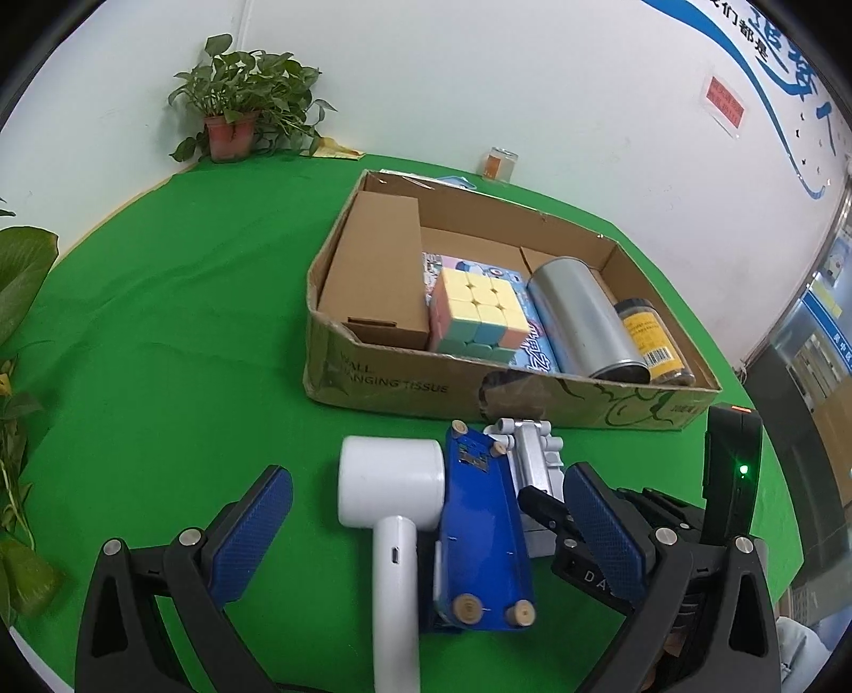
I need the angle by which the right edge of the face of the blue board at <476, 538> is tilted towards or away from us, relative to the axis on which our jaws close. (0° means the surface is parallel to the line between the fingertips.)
31° away

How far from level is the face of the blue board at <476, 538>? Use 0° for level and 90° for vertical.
22°

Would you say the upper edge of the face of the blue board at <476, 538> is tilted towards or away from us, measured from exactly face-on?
Away

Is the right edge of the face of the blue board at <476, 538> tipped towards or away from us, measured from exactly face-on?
Away

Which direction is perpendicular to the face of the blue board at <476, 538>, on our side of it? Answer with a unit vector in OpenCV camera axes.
(0.52, -0.73, -0.45)

